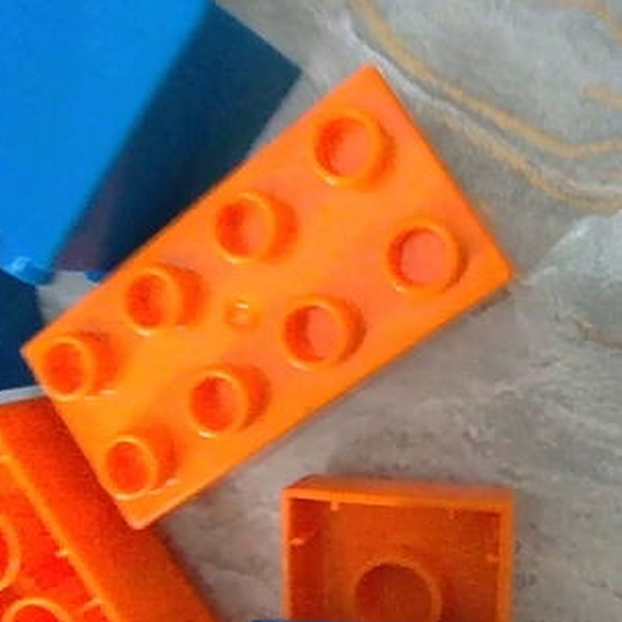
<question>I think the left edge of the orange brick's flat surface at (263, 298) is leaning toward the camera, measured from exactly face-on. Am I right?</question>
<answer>No</answer>
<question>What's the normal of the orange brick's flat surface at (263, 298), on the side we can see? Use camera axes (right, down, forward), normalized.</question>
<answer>[-0.31, 0.03, -0.95]</answer>
